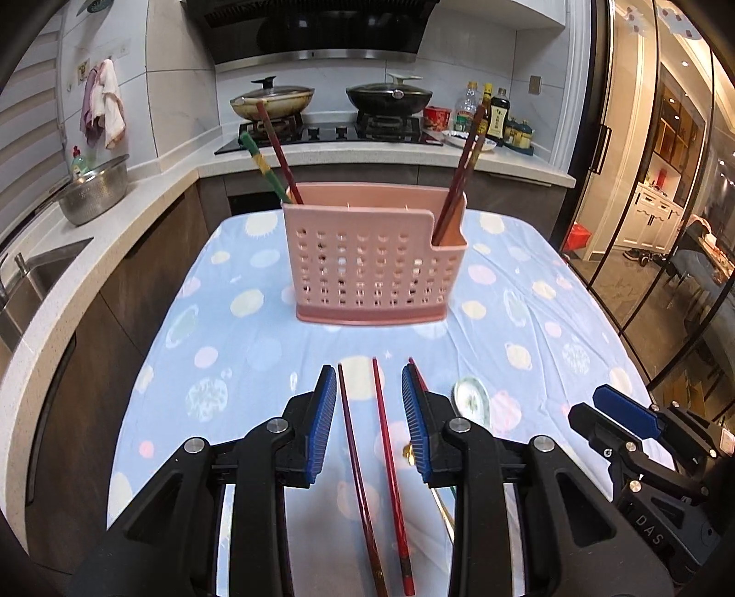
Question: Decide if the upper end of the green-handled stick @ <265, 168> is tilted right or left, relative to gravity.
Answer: left

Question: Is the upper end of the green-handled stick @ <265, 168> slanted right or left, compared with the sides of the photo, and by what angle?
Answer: left by 33 degrees

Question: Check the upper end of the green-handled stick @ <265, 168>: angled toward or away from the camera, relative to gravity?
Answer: toward the camera

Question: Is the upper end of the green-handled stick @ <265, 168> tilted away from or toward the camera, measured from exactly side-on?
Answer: toward the camera

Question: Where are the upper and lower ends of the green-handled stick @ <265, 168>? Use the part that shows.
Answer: <241, 132> and <289, 204>

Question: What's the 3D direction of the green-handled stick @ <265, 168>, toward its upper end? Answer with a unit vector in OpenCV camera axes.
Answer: x=-0.29, y=-0.49, z=-0.82

